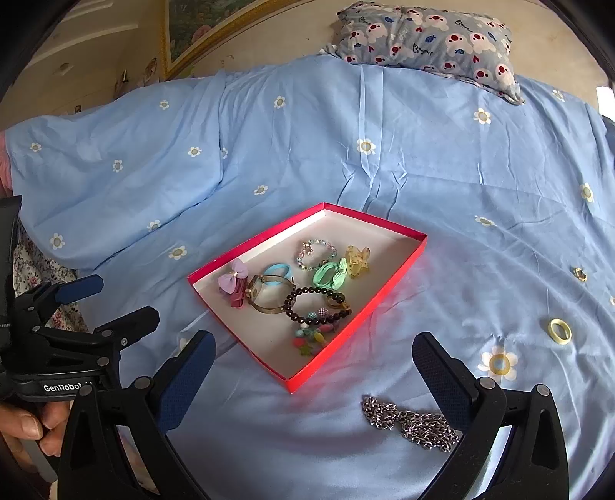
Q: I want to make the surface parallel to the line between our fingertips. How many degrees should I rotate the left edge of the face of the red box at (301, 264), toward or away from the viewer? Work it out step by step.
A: Normal (right, down, forward): [-0.11, -0.83, -0.54]
Line between the fingertips: [1.00, 0.00, -0.02]
Result: Turn it 6 deg toward the viewer.
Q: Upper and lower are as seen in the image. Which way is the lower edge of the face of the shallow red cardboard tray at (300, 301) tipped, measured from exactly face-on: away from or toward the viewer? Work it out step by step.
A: Normal (right, down, forward): [-0.11, -0.83, -0.54]
Result: Toward the viewer.
